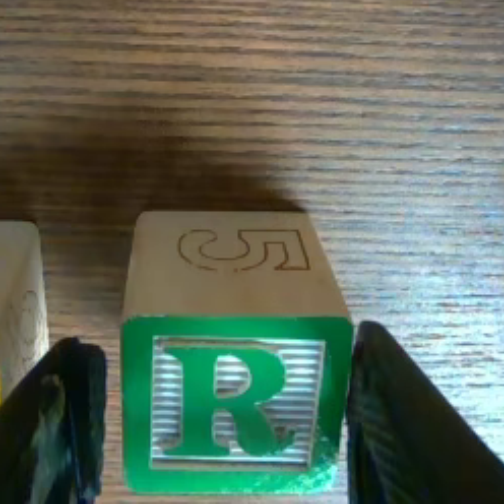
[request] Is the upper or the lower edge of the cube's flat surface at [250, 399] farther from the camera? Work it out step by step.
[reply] Normal (right, down, forward): (0.07, 0.41, -0.91)
Result: the lower edge
